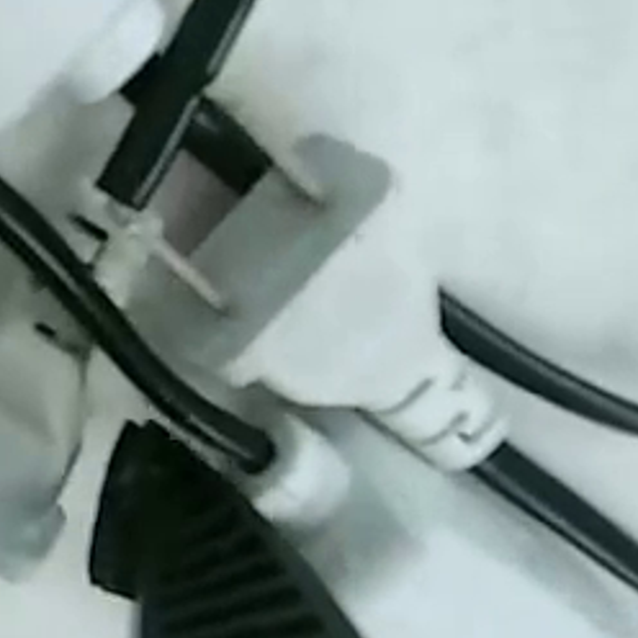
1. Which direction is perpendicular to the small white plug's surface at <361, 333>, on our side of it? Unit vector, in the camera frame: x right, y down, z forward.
(0.44, 0.51, -0.74)
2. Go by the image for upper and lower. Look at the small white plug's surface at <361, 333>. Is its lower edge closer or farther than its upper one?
Farther.
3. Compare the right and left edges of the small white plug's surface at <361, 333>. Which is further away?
Right.
